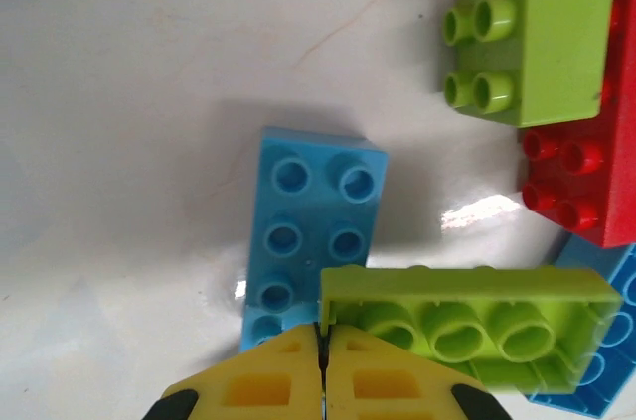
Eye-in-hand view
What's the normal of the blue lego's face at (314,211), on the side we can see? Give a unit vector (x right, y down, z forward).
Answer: [0.12, 0.27, -0.95]
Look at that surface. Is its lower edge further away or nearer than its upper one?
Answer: Further away.
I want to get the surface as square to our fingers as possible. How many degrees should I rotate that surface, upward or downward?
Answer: Turn it 11 degrees down.
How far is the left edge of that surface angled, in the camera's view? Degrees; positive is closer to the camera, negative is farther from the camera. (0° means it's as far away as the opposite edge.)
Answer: 7
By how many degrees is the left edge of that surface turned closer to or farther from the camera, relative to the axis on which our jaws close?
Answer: 8 degrees closer.
